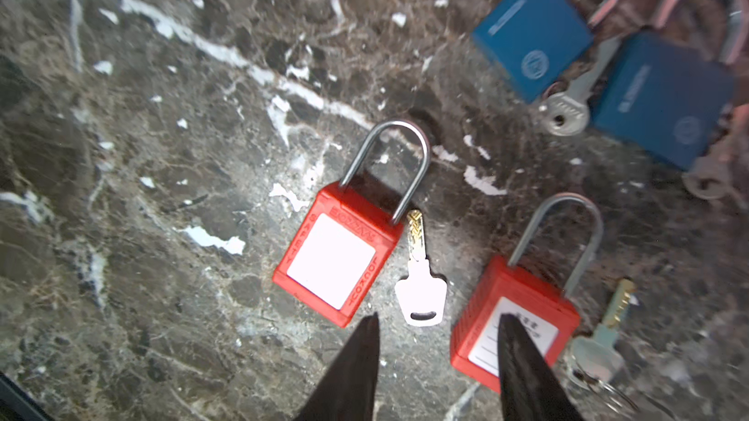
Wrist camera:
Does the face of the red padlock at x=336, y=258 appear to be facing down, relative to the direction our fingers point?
no
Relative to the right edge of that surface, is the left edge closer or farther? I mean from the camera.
farther
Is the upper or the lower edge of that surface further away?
the lower edge
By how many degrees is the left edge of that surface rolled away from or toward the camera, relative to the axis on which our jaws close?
away from the camera by 3 degrees
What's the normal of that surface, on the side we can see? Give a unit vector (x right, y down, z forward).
[-0.24, 0.26, -0.94]
